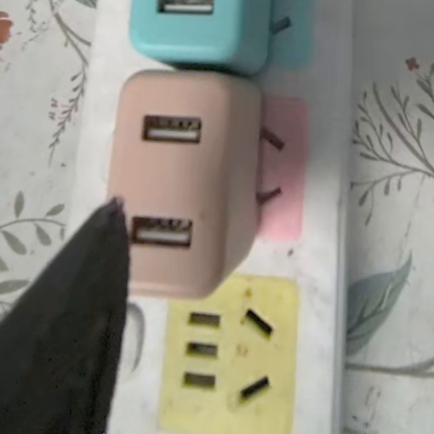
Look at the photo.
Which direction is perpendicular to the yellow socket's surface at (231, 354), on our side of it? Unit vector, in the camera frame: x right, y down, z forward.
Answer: x=-0.21, y=0.18, z=-0.96
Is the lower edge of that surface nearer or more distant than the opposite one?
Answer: More distant.
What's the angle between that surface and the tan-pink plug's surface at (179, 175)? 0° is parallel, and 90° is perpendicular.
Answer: 2°.
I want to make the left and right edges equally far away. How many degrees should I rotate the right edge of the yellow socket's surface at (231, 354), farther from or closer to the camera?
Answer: Turn it farther from the camera by 11°.
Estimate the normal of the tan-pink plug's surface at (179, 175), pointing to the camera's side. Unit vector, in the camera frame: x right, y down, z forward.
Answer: x=-0.20, y=0.15, z=-0.97
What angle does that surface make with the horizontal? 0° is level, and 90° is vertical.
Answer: 2°.
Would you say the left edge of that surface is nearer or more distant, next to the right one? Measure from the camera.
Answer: More distant.
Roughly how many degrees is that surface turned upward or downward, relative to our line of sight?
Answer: Downward by 5°.
